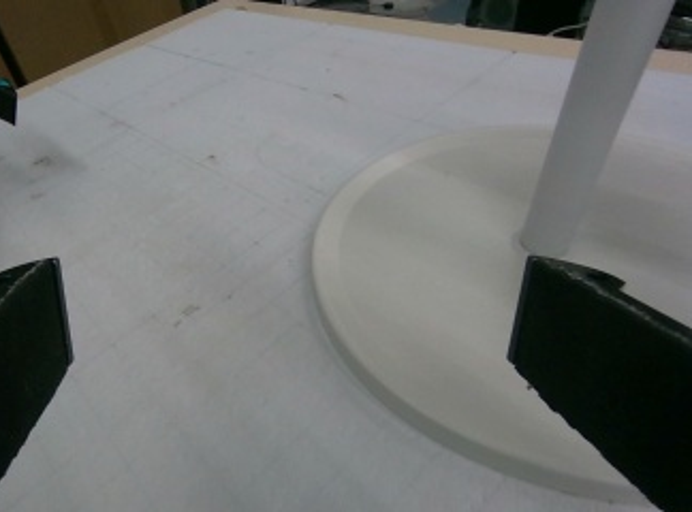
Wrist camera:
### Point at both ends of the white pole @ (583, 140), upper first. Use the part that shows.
(637, 0) and (539, 255)

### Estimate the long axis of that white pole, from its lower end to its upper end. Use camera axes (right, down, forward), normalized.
[-0.01, -0.72, -0.70]

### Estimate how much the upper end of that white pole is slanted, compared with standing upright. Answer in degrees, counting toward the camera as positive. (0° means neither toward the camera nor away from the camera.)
-1

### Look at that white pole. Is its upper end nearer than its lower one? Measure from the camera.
Yes

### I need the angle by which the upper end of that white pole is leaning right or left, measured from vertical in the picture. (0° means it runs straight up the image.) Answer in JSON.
{"direction": "right", "degrees": 21}

